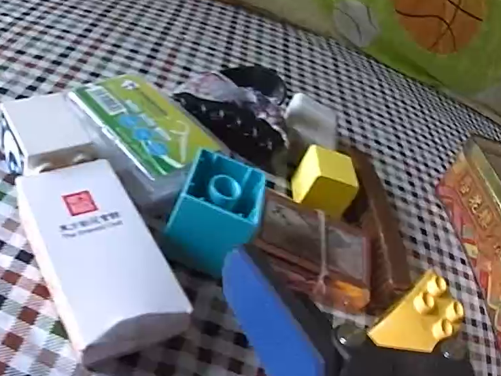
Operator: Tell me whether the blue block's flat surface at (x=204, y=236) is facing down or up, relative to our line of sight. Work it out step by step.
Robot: Normal (right, down, forward): (-0.13, 0.64, -0.76)
Result: down
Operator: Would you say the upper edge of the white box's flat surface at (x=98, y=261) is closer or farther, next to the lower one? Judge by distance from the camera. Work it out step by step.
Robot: Normal (right, down, forward): (0.36, -0.67, -0.65)
Result: farther
